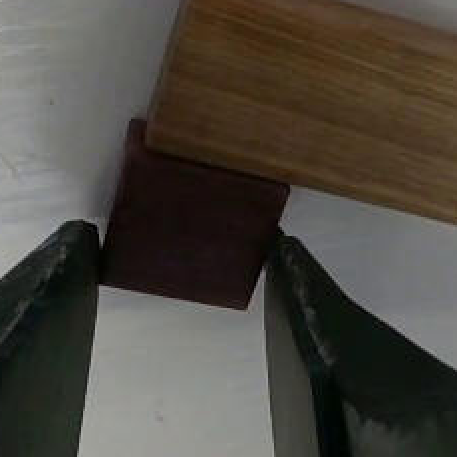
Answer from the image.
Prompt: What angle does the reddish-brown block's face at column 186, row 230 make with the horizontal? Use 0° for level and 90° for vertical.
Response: 2°

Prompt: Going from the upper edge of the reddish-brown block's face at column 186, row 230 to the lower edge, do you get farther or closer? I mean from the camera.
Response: Farther

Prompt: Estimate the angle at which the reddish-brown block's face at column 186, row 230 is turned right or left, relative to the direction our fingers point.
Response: Right by 1°

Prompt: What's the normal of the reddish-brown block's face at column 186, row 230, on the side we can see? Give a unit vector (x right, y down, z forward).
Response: x=0.03, y=0.61, z=-0.79

